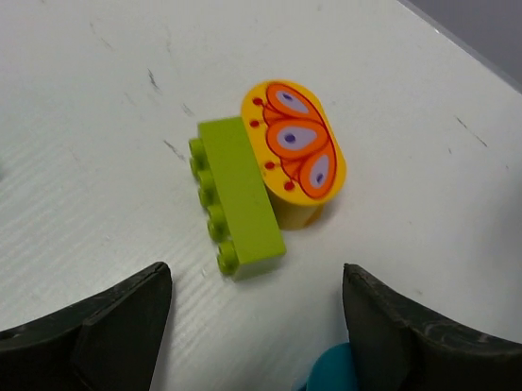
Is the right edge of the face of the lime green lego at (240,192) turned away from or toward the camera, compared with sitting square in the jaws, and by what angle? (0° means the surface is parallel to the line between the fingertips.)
Away from the camera by 9°
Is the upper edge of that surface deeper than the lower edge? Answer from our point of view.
Yes
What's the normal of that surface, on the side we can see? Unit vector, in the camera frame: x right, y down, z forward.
x=0.12, y=-0.39, z=-0.91
